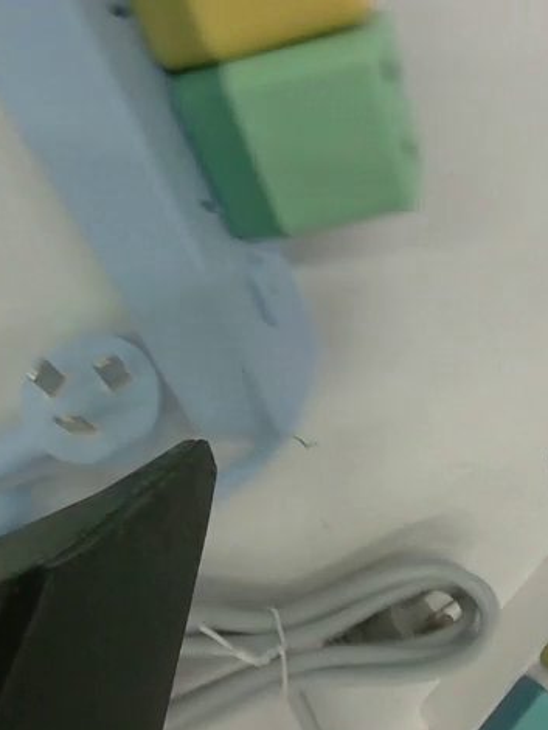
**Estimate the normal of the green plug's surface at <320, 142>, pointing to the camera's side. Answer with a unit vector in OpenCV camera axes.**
[-0.15, 0.66, -0.74]

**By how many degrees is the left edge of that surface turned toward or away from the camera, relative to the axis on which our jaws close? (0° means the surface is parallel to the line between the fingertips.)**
1 degree away from the camera

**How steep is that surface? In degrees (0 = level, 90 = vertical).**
41 degrees

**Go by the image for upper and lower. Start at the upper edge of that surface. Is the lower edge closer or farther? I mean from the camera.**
farther

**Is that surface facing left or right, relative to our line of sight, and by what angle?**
7 degrees left

